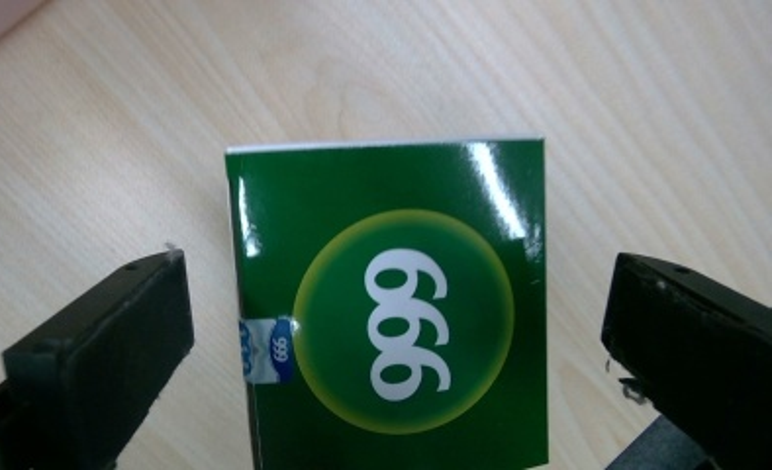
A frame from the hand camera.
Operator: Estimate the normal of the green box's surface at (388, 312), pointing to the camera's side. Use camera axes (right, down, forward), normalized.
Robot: x=0.17, y=0.10, z=-0.98
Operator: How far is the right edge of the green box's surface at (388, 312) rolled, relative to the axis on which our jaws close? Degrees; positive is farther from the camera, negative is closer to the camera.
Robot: 5
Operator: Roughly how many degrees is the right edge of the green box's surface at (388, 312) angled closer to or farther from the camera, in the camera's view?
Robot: Farther from the camera by 10°
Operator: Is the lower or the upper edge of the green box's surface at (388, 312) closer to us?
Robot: The upper edge
